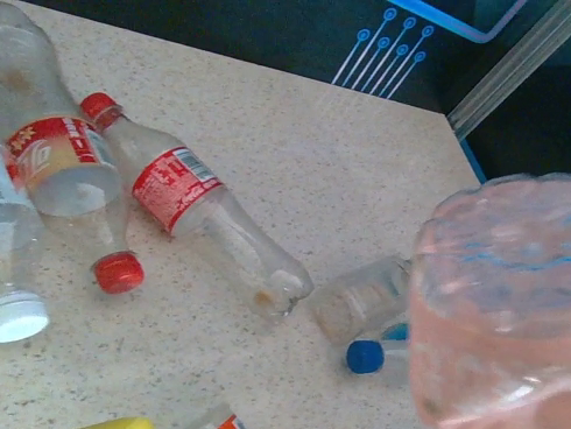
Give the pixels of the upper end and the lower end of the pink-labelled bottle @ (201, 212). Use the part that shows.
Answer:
(89, 96) and (293, 308)
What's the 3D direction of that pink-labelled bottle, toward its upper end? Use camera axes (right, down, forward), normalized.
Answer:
x=-0.68, y=-0.73, z=0.06
